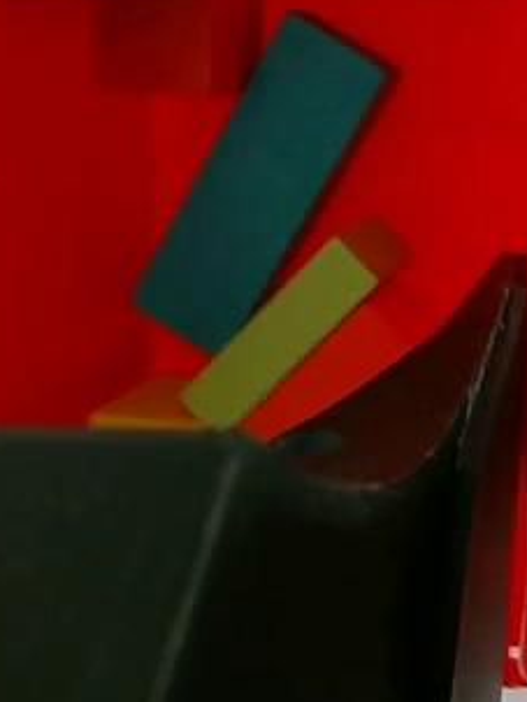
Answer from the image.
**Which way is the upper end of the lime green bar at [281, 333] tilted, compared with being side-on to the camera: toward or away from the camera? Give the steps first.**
Ends: upper [358, 255]; lower [199, 418]
Axis, lower to upper (right, down, forward): (0.57, -0.61, -0.55)
Result: Toward

